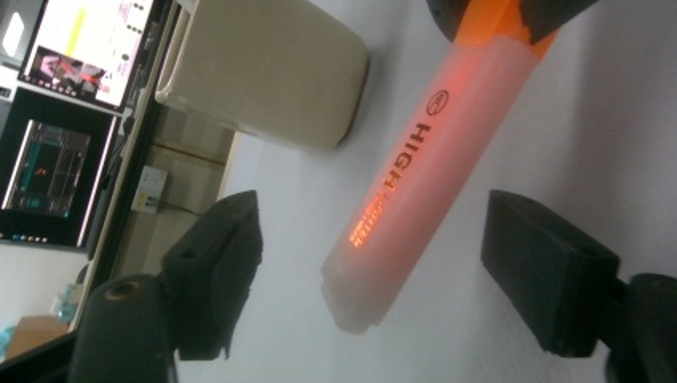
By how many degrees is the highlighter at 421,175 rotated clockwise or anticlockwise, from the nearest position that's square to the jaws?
clockwise by 29°

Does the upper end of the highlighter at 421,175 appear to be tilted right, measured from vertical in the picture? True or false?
true

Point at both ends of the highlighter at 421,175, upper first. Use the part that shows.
520,1 and 336,324

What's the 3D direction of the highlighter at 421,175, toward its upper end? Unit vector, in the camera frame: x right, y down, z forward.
(0.48, -0.87, -0.08)

